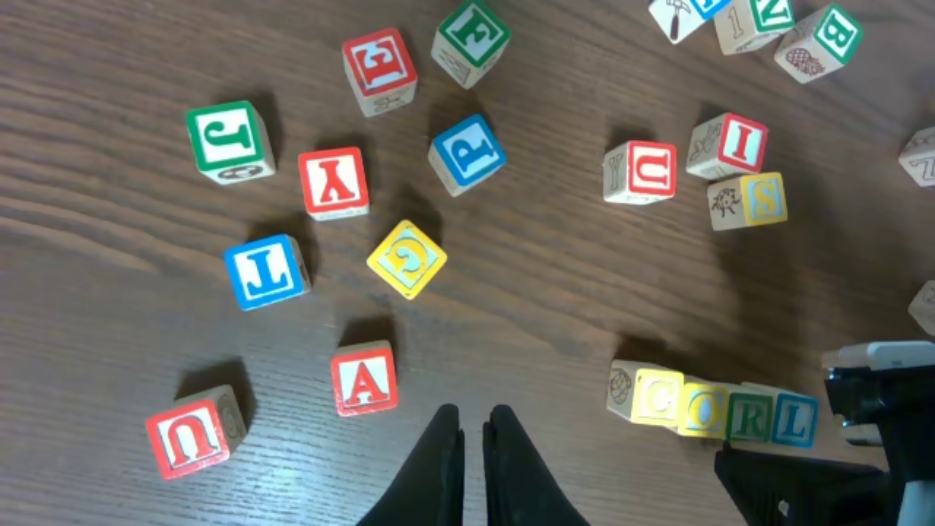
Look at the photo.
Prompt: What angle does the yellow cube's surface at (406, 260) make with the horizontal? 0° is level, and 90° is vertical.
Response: 1 degree

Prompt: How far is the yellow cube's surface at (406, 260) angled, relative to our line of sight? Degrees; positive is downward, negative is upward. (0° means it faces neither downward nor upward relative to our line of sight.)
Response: -2

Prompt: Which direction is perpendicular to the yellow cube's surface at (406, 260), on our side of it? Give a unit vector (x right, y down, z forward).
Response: (0.20, -0.02, -0.98)

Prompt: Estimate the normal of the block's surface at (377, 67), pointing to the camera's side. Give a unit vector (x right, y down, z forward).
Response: (0.17, -0.01, -0.98)

